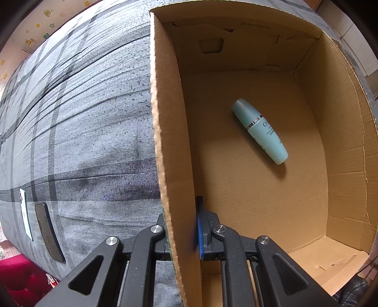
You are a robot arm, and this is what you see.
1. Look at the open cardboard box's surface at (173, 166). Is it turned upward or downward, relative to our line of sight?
up
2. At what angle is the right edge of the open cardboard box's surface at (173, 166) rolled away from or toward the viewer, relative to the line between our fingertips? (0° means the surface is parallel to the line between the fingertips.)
69° away
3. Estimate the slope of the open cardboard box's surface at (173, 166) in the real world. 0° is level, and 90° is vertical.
79°
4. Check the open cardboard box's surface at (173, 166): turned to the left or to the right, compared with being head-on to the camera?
right
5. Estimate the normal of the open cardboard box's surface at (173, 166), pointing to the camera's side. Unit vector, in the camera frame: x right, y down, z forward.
x=0.95, y=-0.17, z=-0.28
